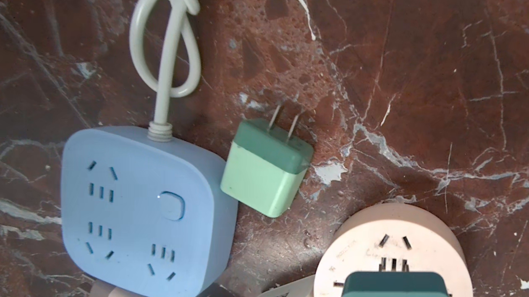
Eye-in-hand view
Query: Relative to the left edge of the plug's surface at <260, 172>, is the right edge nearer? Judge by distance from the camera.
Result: Yes
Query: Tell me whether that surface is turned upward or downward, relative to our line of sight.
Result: Down
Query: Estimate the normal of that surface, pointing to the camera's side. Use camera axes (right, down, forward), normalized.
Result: [-0.47, 0.19, -0.86]
